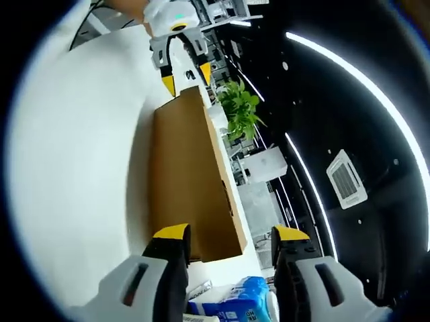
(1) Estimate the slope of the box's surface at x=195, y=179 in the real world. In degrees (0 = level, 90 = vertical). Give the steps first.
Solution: Normal (right, down, forward): [-0.39, -0.42, -0.82]
Up: [0.92, -0.34, -0.20]
Result: 87°
